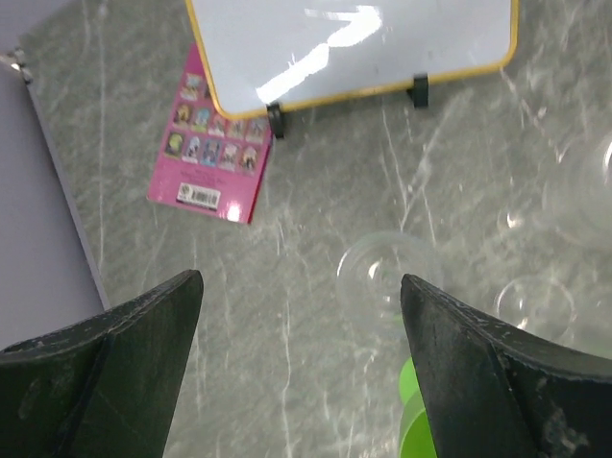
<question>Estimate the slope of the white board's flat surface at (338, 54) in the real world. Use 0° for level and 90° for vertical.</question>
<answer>32°</answer>
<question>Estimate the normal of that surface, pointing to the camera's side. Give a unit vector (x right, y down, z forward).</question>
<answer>x=-0.07, y=0.41, z=-0.91</answer>
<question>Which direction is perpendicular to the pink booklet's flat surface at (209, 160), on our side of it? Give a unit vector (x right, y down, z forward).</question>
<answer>x=-0.20, y=-0.11, z=-0.97</answer>
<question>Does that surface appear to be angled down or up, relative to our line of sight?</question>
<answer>Up</answer>
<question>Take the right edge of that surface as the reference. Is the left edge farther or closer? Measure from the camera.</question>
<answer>Farther</answer>
